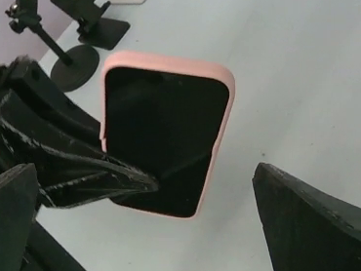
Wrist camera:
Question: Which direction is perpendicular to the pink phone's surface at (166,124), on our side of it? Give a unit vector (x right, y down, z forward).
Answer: (-0.10, 0.71, -0.69)

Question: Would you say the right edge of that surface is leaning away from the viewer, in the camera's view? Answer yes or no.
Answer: No.

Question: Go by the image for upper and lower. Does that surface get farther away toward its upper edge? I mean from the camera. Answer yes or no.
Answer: No.

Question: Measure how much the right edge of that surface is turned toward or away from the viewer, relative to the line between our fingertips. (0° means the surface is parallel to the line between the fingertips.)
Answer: Toward by 9 degrees.

